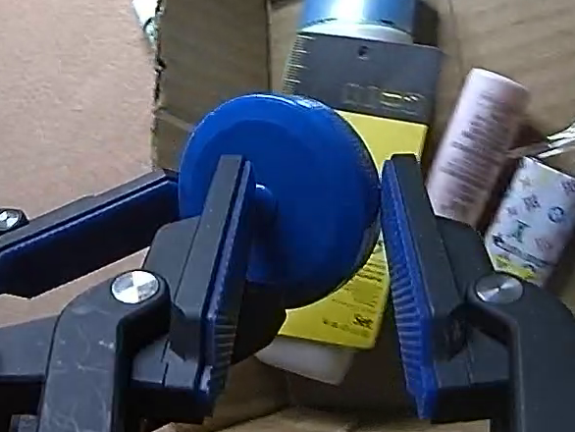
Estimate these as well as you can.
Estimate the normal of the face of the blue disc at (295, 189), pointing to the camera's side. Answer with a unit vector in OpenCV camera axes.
[-0.44, 0.12, -0.89]
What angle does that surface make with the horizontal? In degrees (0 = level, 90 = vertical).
12°
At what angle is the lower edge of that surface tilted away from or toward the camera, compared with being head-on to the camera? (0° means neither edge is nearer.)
Away from the camera by 5°
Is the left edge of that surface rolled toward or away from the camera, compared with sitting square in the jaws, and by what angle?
Away from the camera by 24°
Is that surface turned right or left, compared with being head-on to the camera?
Left
